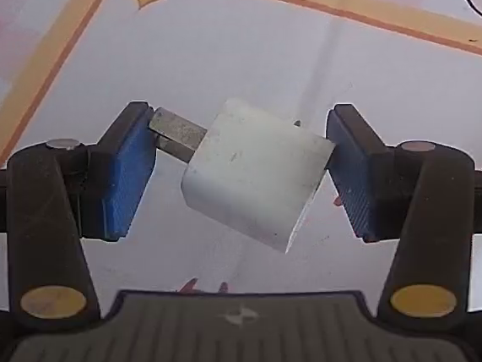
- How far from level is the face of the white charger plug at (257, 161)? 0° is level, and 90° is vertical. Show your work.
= Normal (right, down, forward): [0.00, -0.31, -0.95]
Up: [-0.01, -0.36, -0.93]
Result: 3 degrees.
